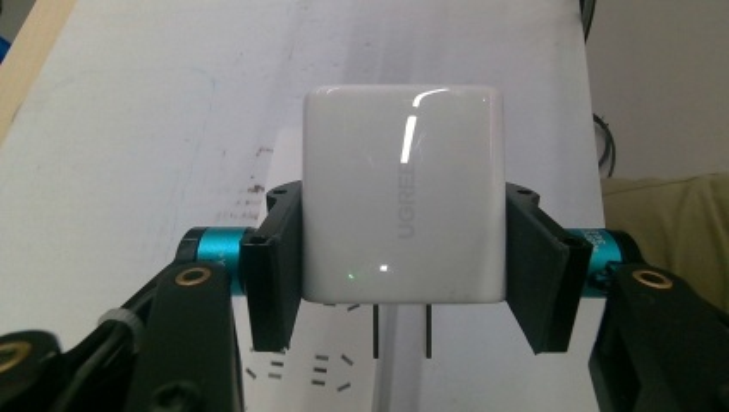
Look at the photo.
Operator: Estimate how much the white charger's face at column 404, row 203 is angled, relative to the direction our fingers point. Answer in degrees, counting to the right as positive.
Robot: -1
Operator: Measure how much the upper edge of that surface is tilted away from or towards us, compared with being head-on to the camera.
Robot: 2 deg away
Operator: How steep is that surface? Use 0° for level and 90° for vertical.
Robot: 21 deg
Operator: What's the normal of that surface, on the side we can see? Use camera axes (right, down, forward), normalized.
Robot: [-0.01, -0.04, -1.00]
